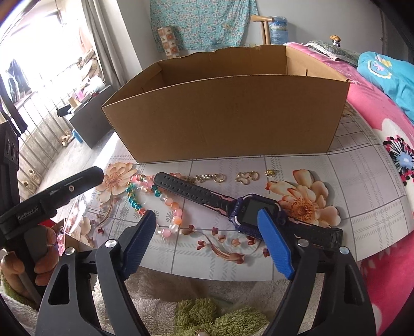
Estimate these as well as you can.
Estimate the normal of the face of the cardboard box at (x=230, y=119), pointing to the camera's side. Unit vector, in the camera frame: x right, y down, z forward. [-0.09, 0.81, -0.59]
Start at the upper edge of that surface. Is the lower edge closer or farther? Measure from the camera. farther
